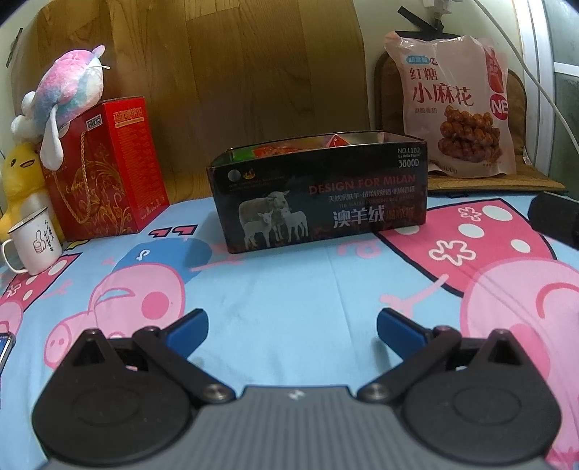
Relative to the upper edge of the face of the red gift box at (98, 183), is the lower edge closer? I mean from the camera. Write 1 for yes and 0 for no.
0
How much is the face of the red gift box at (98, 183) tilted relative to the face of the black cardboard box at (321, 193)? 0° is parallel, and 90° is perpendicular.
8°.
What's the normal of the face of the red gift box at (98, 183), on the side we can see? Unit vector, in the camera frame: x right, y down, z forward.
[-0.07, 0.48, -0.87]
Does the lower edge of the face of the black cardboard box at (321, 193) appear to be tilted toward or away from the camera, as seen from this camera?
Away from the camera.
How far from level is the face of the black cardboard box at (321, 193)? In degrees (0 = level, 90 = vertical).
87°.
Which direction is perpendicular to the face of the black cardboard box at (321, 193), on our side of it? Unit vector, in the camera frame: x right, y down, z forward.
[0.06, 0.44, -0.89]
